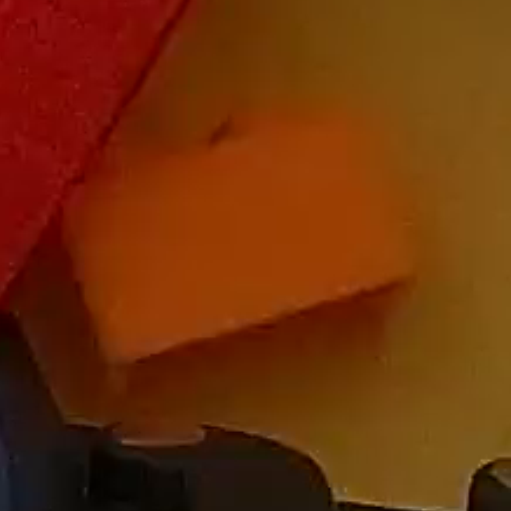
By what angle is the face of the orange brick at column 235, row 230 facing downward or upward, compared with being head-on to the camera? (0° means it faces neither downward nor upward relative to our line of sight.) upward by 20°
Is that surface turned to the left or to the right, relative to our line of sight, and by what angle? to the right by 14°
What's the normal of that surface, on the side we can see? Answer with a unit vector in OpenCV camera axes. x=0.25, y=-0.32, z=-0.92
